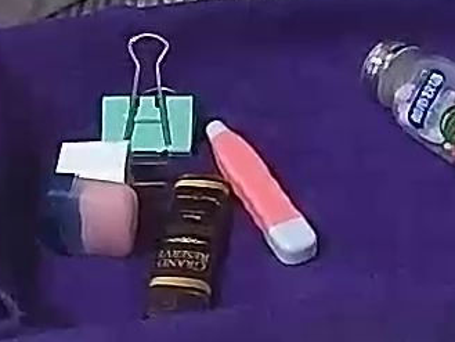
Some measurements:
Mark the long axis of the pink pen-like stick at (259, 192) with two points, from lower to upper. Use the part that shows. (308, 261) and (210, 123)
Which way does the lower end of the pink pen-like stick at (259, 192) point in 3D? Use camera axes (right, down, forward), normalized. [0.40, 0.59, -0.70]
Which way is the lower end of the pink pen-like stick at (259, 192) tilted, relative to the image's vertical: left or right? right
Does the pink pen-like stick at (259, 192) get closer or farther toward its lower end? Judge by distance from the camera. closer
